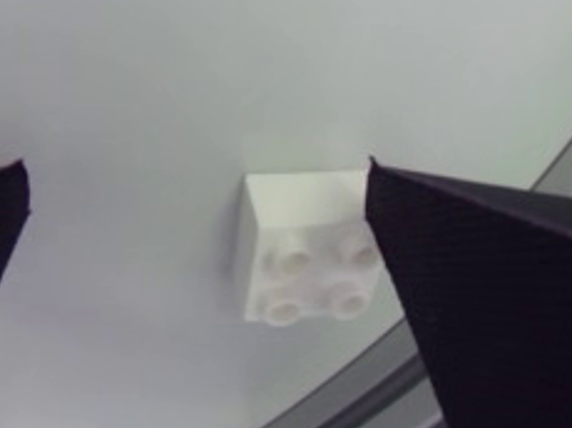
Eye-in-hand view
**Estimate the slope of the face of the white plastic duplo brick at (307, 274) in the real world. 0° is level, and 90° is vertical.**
2 deg

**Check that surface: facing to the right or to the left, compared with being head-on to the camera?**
right

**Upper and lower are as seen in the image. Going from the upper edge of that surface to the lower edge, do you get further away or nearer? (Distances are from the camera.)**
further away

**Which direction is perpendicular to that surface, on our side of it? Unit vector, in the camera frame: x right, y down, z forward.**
x=0.24, y=0.62, z=-0.75

